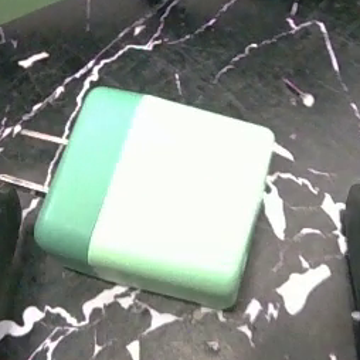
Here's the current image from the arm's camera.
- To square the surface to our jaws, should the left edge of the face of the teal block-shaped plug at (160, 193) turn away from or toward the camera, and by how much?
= turn it 4° toward the camera
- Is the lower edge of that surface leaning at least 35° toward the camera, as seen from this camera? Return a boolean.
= false
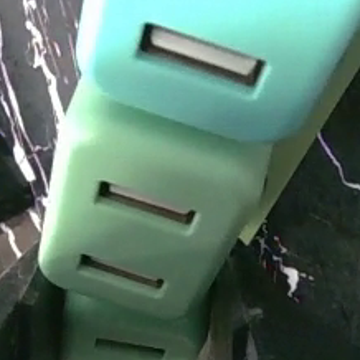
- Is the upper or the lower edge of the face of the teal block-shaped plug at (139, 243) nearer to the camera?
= upper
